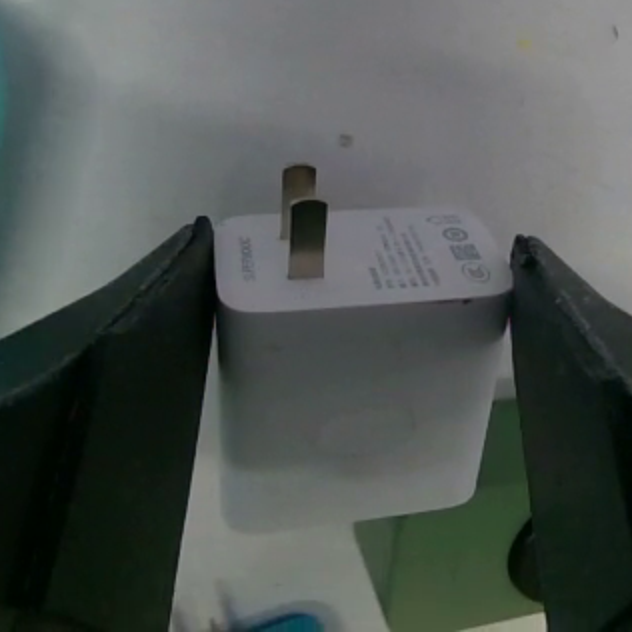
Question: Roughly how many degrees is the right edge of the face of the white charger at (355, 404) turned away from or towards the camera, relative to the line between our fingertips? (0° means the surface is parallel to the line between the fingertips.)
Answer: 14° away

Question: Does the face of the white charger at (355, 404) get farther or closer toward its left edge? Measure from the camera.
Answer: closer

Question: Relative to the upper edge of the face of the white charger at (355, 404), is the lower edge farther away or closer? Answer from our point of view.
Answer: farther away

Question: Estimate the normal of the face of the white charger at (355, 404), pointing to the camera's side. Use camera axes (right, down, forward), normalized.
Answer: x=0.15, y=0.63, z=-0.76

